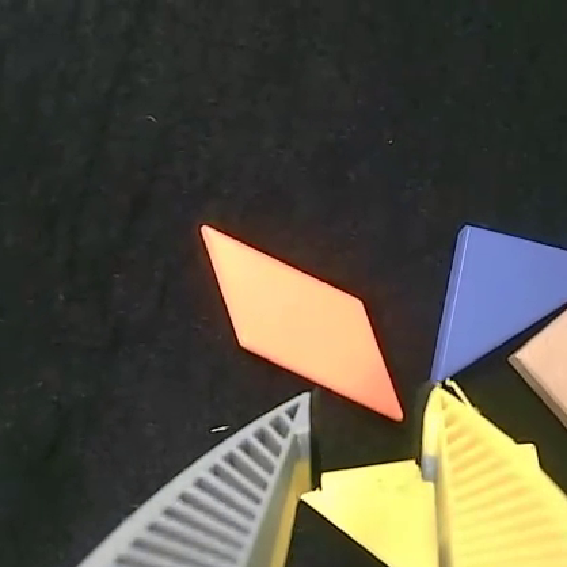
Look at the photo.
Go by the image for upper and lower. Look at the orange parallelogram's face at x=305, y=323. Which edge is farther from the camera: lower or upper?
Upper

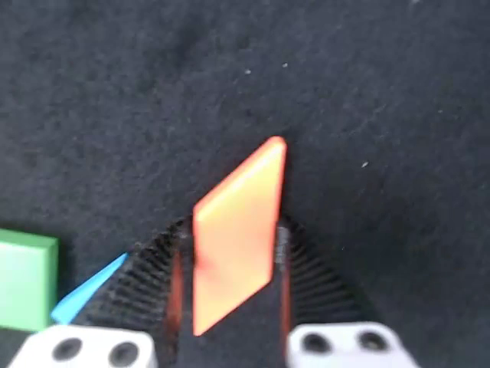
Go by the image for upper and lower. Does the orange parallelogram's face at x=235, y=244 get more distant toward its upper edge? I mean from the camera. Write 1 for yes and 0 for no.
0

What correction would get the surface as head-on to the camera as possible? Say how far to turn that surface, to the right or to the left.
Turn it left by 6 degrees

